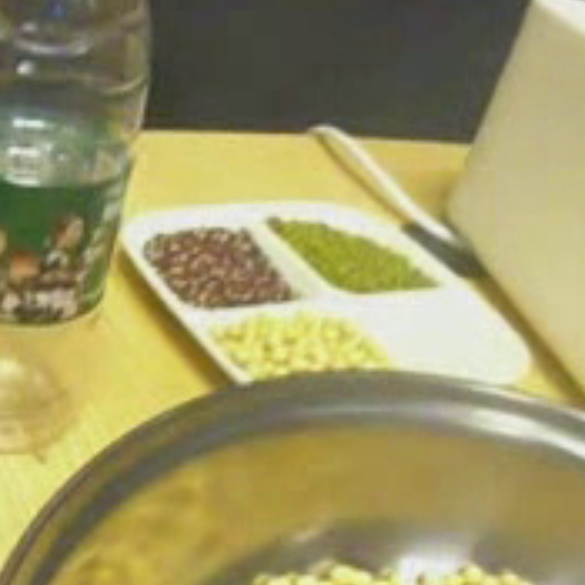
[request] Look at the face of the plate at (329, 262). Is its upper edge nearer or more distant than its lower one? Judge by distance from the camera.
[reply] More distant.
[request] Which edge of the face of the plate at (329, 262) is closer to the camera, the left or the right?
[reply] Left.
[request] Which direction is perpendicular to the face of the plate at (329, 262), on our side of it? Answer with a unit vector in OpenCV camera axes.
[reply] x=0.22, y=-0.83, z=-0.52
